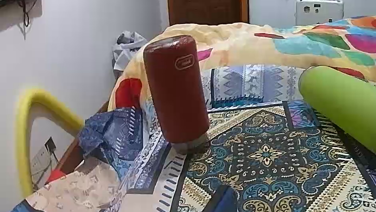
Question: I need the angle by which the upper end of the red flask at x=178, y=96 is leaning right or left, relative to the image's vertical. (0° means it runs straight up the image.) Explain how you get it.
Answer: Ends: upper x=168, y=37; lower x=193, y=154
Result: 12° left

